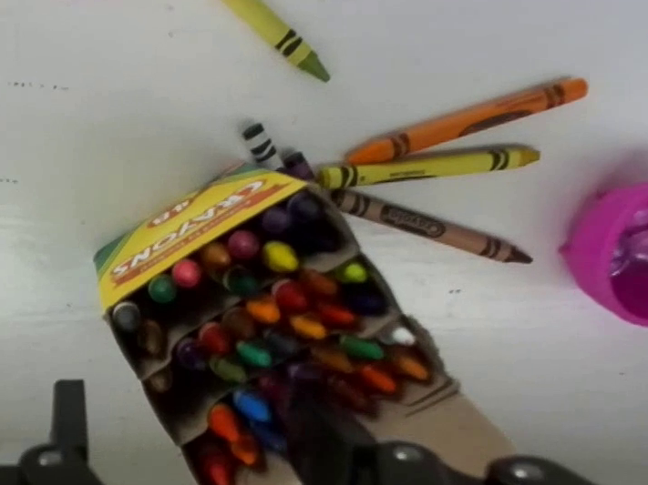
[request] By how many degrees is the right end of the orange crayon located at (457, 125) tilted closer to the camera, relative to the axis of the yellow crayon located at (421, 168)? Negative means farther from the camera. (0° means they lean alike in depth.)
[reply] 2
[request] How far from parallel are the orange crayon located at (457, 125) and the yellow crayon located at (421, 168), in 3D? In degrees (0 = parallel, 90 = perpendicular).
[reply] 12°.
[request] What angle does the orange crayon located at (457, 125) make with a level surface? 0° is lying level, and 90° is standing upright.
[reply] 0°.
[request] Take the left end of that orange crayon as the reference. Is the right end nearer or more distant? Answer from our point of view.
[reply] More distant.
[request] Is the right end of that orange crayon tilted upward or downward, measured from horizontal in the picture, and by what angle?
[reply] Up by 18°.
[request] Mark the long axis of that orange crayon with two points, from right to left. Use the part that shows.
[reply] (587, 84) and (347, 161)
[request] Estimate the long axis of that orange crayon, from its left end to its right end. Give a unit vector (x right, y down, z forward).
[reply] (0.92, -0.28, 0.26)
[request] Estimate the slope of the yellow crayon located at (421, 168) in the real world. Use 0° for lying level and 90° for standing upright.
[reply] 0°.
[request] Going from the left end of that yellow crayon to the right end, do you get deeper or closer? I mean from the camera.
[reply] Deeper.
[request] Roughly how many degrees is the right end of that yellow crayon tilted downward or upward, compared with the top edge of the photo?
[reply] Up by 7°.
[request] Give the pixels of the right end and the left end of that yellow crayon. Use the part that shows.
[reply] (540, 154) and (318, 180)
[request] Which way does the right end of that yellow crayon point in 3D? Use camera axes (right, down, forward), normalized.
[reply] (0.94, -0.09, 0.32)
